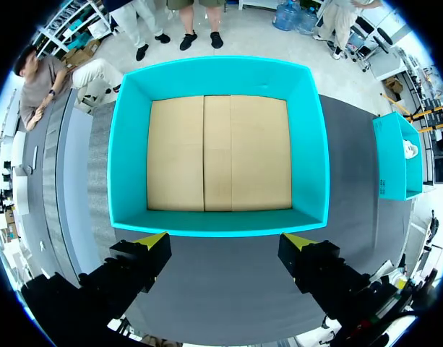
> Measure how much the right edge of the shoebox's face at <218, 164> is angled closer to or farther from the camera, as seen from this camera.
closer by 2 degrees
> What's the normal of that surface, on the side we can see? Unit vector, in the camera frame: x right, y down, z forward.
(-0.01, -0.03, -1.00)
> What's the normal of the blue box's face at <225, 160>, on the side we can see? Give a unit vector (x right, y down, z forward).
(-0.01, -0.03, -1.00)
